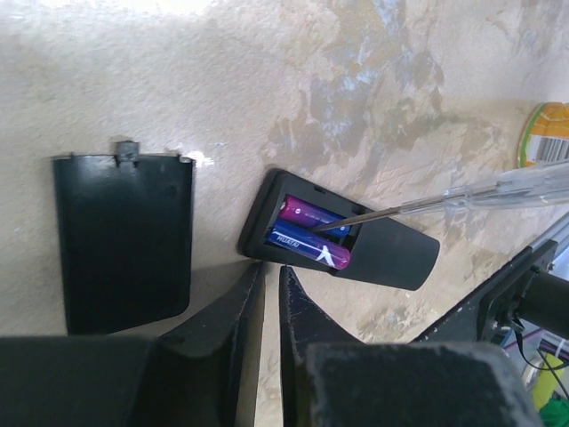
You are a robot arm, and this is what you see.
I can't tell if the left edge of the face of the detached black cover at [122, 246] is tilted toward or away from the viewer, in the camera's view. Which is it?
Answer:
toward
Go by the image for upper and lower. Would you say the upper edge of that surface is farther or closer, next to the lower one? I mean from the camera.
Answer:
closer
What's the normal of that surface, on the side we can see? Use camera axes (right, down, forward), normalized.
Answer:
x=0.63, y=0.30, z=-0.72
